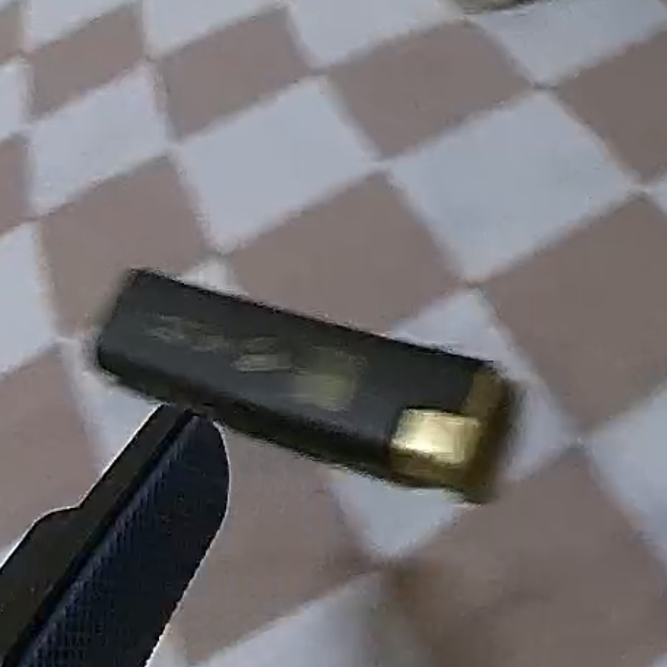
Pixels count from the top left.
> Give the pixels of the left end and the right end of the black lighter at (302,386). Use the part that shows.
(100,314) and (509,446)
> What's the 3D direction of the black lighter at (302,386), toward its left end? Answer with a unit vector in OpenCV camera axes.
(-0.86, -0.23, 0.46)
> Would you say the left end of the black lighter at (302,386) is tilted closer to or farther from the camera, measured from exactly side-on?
farther
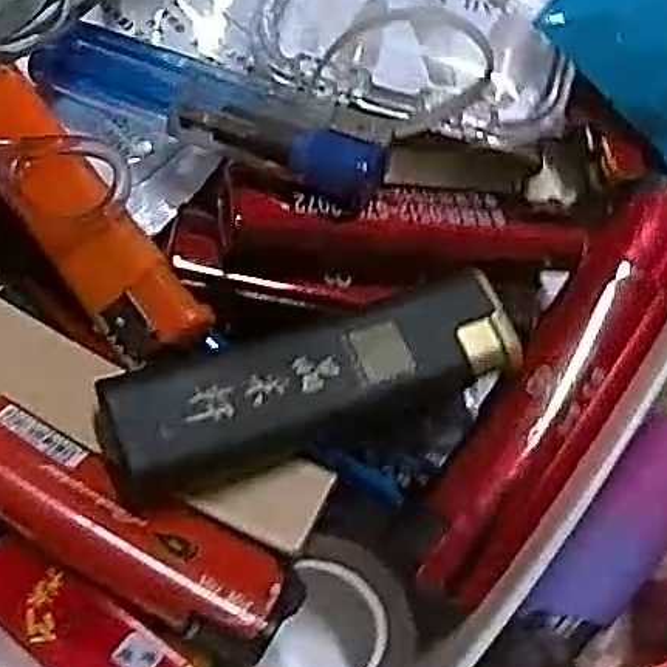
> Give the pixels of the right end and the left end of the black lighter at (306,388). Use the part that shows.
(507,308) and (101,456)
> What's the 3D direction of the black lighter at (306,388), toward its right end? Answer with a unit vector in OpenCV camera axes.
(0.90, -0.33, 0.29)
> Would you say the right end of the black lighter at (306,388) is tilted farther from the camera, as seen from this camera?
yes
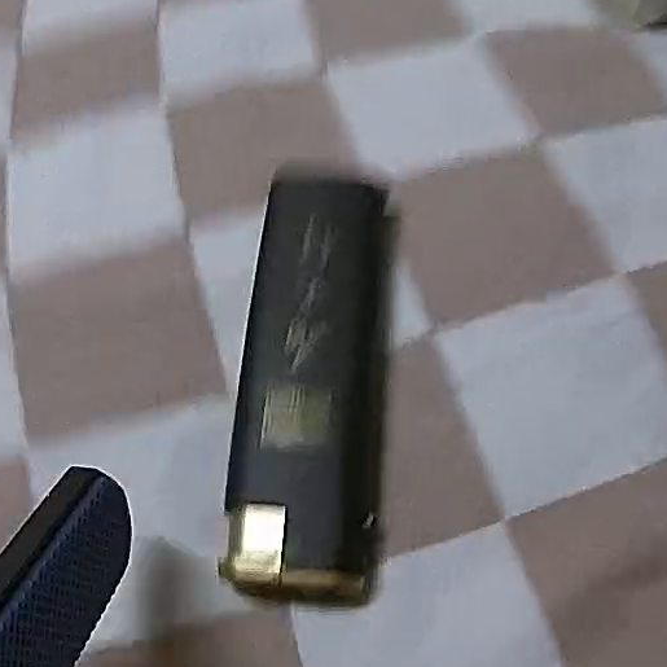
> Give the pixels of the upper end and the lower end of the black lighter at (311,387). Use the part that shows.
(330,176) and (299,598)
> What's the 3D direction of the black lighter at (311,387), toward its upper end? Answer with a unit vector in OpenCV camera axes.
(0.07, -0.89, 0.46)
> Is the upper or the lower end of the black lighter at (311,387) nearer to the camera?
lower
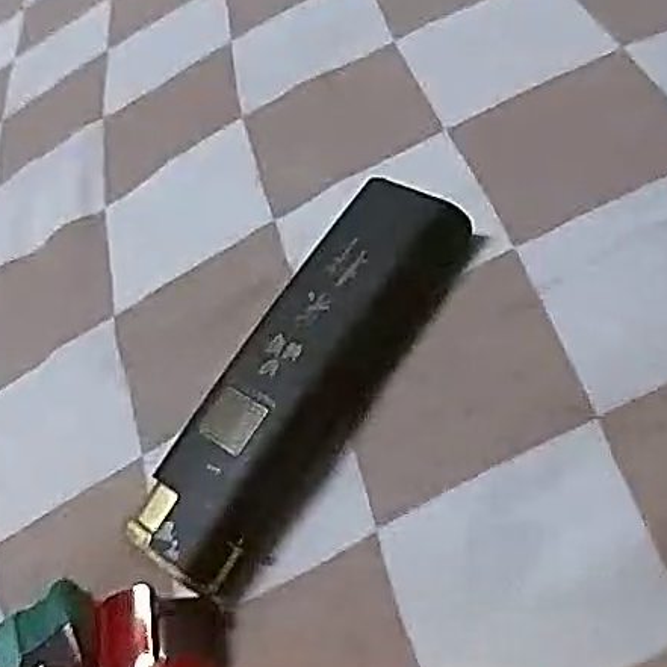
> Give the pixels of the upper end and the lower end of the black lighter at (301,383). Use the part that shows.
(440,191) and (171,581)
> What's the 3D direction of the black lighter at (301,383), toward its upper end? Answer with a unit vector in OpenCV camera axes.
(0.56, -0.80, 0.21)
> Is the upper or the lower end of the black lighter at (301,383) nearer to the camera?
lower
